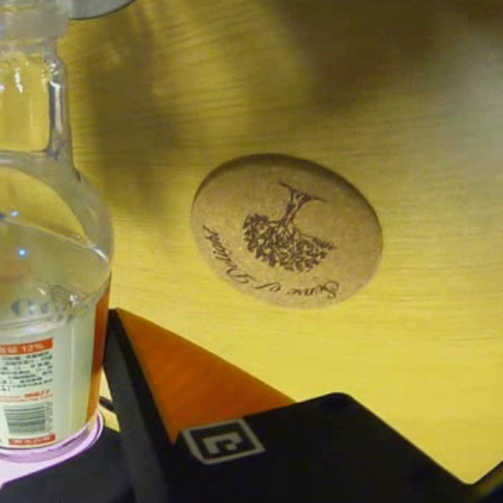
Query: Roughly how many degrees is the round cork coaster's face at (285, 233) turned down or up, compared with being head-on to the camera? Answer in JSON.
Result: {"direction": "down", "degrees": 40}
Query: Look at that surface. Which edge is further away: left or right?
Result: The left edge.
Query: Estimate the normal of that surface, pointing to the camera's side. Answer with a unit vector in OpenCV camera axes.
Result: [-0.36, 0.64, -0.68]
